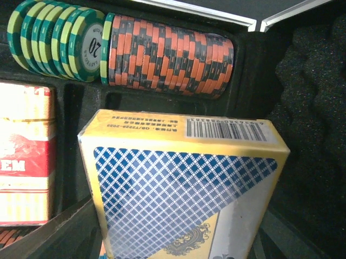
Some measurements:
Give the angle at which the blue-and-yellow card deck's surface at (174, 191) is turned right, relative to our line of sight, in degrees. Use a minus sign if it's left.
-3
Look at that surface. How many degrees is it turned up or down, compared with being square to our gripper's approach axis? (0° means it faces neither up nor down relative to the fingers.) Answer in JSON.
{"direction": "down", "degrees": 2}
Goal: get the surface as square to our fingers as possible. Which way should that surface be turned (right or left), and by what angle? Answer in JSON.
{"turn": "right", "degrees": 2}
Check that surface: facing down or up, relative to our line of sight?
down
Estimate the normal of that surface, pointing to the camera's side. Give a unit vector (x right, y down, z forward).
[-0.05, 0.47, -0.88]
